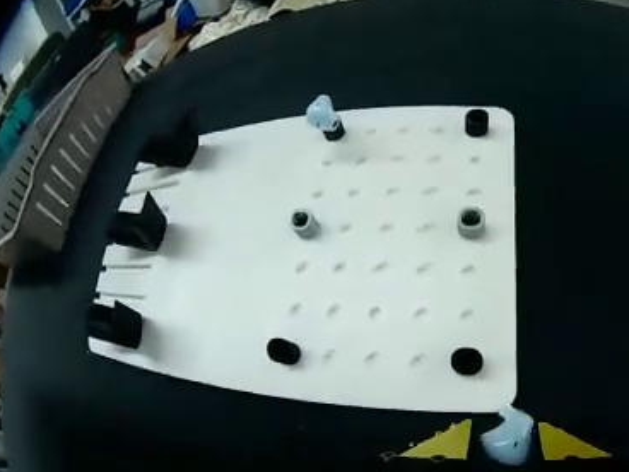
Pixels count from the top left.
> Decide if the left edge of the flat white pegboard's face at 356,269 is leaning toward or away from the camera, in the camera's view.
Away
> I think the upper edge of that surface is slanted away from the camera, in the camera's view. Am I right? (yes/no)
Yes
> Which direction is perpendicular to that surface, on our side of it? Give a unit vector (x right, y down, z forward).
(-0.40, -0.42, -0.82)
